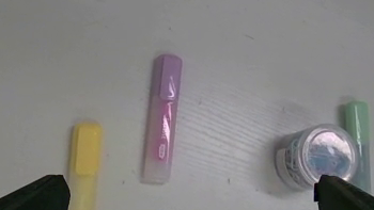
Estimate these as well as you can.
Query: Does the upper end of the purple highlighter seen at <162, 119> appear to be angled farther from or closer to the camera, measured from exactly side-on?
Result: farther
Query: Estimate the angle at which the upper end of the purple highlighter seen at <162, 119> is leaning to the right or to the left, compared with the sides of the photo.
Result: right by 7°
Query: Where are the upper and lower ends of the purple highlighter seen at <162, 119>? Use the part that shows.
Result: <170, 54> and <154, 183>
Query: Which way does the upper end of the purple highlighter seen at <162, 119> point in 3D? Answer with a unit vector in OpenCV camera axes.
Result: [0.11, -0.97, 0.22]
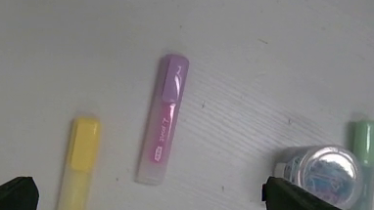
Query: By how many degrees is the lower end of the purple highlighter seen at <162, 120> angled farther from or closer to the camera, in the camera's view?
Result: closer by 6°
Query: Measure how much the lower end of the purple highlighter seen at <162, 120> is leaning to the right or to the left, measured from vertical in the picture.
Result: left by 12°
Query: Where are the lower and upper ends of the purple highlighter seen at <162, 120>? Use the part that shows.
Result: <148, 184> and <176, 54>
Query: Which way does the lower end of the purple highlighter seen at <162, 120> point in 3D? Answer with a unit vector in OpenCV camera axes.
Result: [-0.21, 0.97, -0.16]
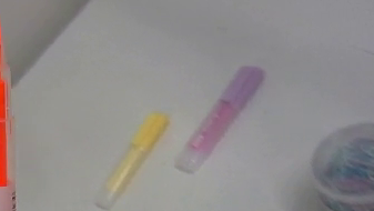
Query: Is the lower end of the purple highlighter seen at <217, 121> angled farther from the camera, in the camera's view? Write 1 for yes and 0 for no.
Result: 0
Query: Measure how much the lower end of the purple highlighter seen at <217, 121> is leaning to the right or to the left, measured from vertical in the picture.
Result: left by 36°
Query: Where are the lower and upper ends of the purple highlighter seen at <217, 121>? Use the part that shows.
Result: <182, 170> and <257, 66>
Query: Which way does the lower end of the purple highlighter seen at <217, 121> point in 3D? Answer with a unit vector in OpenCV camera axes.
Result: [-0.53, 0.78, -0.34]
